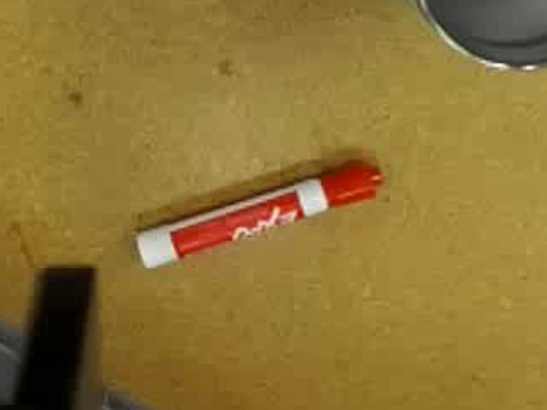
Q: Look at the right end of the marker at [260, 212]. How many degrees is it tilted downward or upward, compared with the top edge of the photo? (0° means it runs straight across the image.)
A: upward by 18°
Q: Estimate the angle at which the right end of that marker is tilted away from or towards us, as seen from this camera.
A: towards us by 4°
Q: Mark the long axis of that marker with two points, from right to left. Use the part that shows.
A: [381, 172] and [139, 253]
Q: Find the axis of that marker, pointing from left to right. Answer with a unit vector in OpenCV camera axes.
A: (0.95, -0.32, -0.06)
